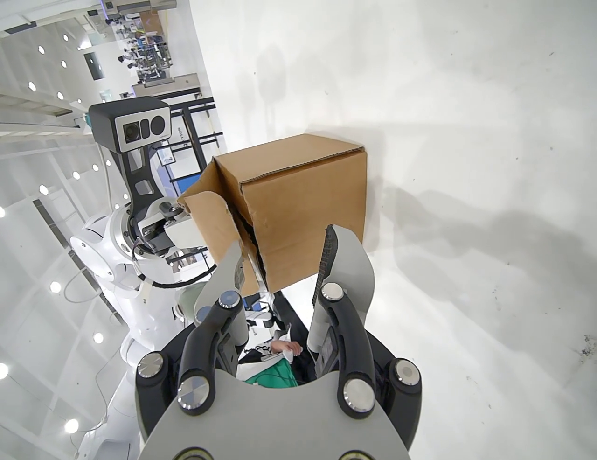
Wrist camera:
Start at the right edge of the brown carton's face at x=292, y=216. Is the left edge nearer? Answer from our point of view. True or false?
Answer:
True
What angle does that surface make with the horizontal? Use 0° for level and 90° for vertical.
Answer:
87 degrees
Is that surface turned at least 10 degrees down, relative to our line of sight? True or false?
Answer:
True
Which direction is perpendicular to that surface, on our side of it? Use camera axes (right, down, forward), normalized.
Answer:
[0.40, 0.43, -0.81]
